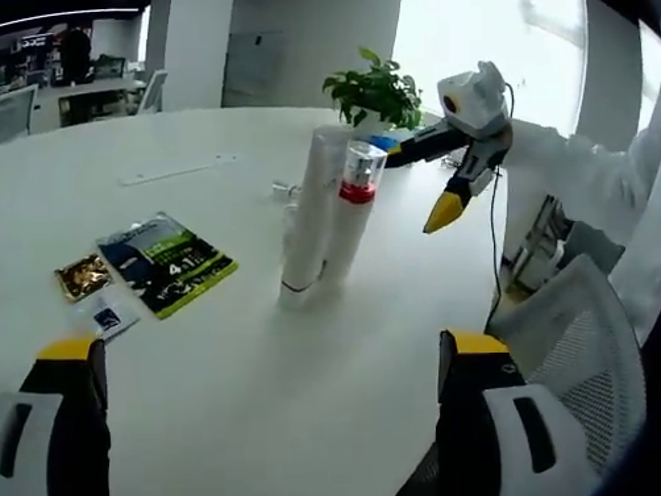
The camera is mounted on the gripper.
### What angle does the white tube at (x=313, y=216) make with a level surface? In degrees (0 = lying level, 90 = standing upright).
89 deg

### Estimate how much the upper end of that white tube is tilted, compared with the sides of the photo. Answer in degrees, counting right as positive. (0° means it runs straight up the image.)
13

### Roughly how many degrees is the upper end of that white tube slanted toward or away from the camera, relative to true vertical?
0 deg

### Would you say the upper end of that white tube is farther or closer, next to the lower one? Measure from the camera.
closer

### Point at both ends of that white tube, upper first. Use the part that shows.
(x=332, y=124) and (x=291, y=308)

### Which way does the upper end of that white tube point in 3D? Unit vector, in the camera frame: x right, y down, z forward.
[0.23, -0.79, -0.57]

